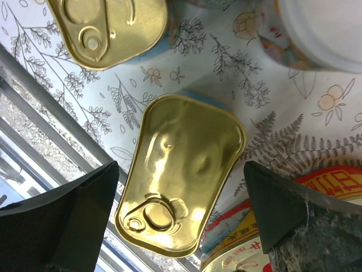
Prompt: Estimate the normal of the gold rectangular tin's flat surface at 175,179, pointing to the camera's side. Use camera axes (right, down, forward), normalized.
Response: (-0.10, 0.29, -0.95)

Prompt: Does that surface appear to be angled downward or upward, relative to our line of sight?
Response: Downward.

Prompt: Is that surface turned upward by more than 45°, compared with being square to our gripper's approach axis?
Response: No.

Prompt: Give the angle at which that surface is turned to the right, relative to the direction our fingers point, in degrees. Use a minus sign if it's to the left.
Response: -6

